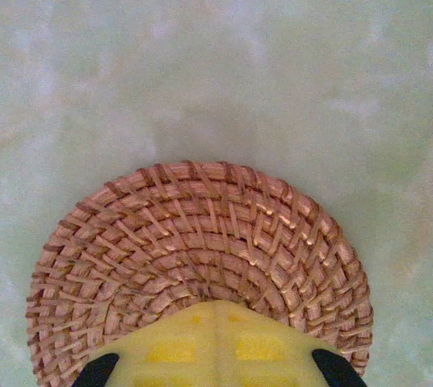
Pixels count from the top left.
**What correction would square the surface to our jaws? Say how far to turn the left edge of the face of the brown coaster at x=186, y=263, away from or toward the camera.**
Turn it toward the camera by 2 degrees

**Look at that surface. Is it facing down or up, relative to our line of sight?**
Down

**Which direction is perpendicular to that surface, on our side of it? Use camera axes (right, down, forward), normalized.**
[-0.02, 0.08, -1.00]

